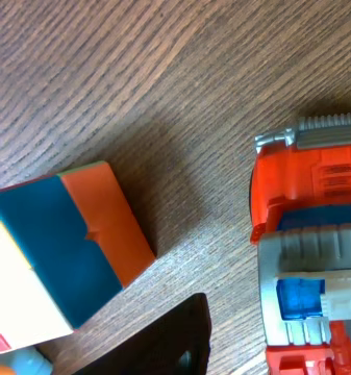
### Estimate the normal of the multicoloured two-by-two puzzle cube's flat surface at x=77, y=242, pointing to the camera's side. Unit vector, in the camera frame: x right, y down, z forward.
[0.80, -0.27, -0.53]

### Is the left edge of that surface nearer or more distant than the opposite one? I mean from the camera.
nearer

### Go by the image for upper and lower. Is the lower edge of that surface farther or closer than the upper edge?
closer

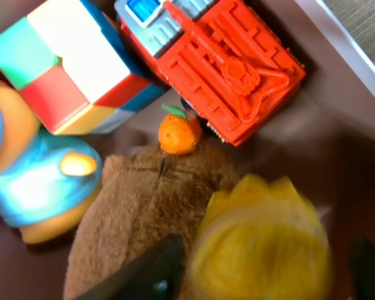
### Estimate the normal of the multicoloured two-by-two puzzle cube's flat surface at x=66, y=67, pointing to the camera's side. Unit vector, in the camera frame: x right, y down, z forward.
[-0.26, 0.07, -0.96]

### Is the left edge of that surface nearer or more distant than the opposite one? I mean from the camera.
more distant

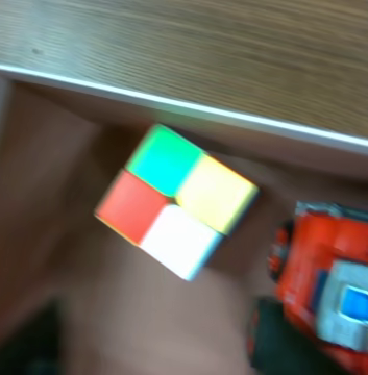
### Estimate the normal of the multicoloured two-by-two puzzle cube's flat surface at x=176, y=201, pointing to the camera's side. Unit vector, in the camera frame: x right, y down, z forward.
[-0.12, -0.02, -0.99]

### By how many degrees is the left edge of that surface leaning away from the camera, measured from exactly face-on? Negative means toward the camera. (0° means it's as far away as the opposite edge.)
8

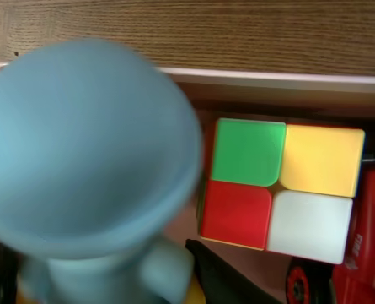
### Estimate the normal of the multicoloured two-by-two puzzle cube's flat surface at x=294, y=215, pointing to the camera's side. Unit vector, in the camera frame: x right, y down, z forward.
[0.01, 0.04, -1.00]

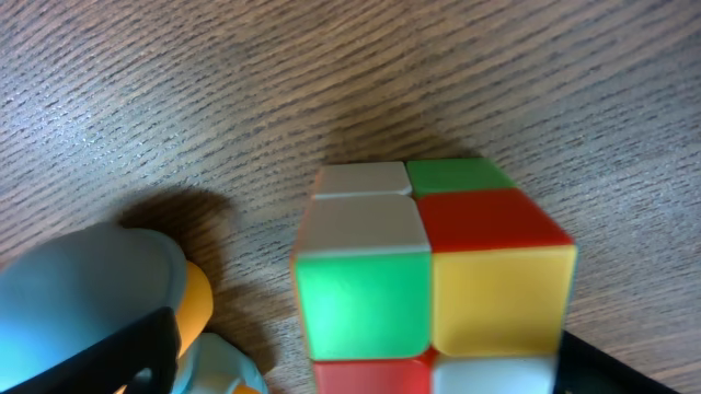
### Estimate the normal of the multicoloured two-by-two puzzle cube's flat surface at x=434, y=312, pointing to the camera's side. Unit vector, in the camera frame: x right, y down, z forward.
[-0.02, 0.39, -0.92]

